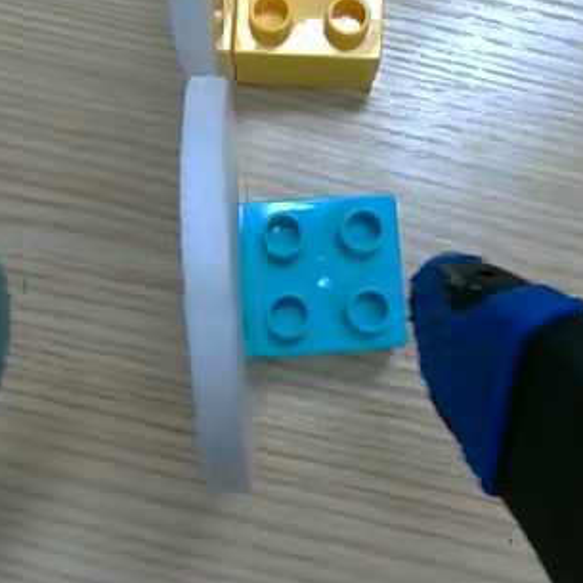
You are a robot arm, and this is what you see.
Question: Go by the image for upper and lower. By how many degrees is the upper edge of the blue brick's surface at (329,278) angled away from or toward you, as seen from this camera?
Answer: toward by 1 deg

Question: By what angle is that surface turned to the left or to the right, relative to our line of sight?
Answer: right by 6 deg

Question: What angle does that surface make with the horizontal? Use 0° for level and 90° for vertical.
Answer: 7 deg

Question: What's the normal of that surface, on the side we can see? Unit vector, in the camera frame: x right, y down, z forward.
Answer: [0.05, 0.03, -1.00]

